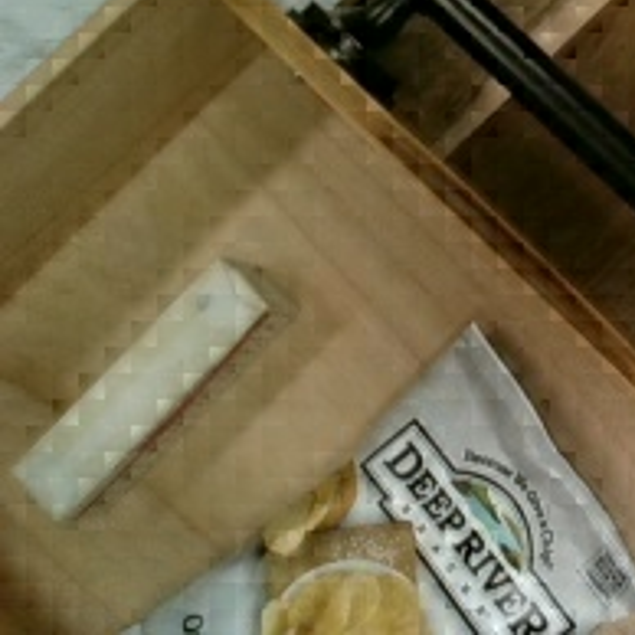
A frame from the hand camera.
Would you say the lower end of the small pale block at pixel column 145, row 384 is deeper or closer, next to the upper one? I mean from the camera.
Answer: Deeper
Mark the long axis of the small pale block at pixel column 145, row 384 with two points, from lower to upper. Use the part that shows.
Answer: column 32, row 503 and column 249, row 278
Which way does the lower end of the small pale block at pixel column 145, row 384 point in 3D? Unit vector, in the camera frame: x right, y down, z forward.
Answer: [-0.66, 0.74, 0.15]
